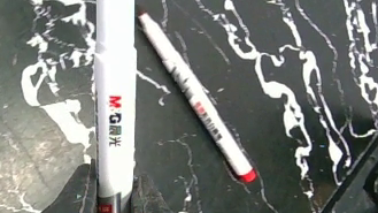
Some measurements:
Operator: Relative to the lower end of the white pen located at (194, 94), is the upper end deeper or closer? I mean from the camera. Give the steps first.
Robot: Ends: upper (138, 8); lower (251, 181)
Axis, lower to upper (right, down, forward): [-0.52, -0.78, -0.35]
Result: Closer
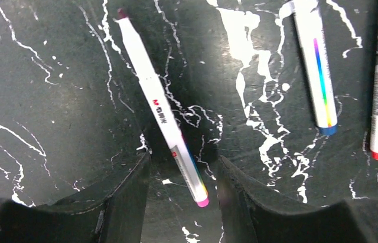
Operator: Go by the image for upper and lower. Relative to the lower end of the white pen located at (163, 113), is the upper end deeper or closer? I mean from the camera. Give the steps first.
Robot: Ends: upper (118, 11); lower (205, 206)
Axis, lower to upper (right, down, forward): [-0.33, -0.84, -0.44]
Result: Closer
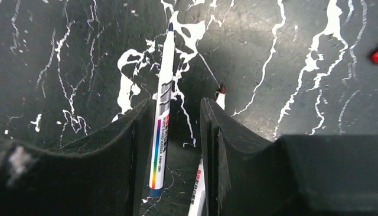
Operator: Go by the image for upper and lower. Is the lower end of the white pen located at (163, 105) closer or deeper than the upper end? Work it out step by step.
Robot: Ends: lower (154, 196); upper (170, 22)
Axis, upper to lower (right, down, forward): [-0.10, 0.97, 0.20]
Result: Deeper
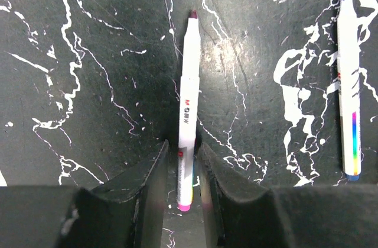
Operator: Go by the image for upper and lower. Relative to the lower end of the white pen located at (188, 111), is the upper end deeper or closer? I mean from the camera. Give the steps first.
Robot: Ends: upper (193, 10); lower (183, 211)
Axis, lower to upper (right, down, forward): [0.05, -0.89, -0.45]
Result: Closer
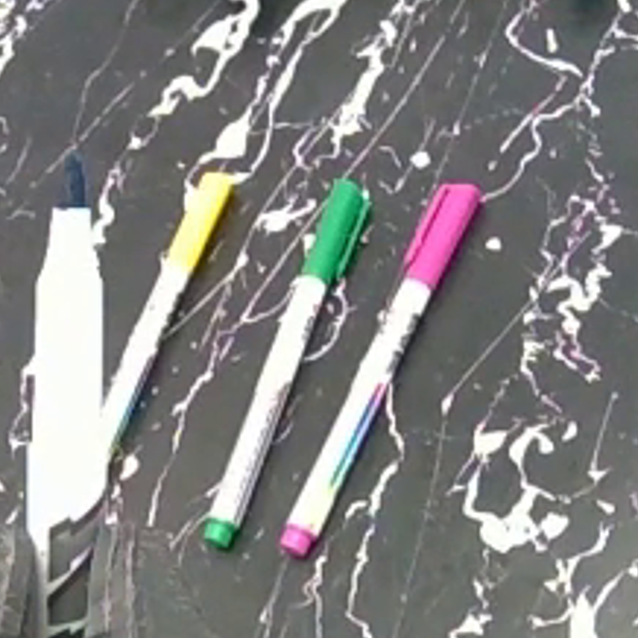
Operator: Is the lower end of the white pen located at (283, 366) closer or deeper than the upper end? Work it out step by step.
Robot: Ends: lower (212, 545); upper (355, 183)
Axis, upper to lower (right, down, forward): [-0.32, 0.85, -0.41]
Result: Closer
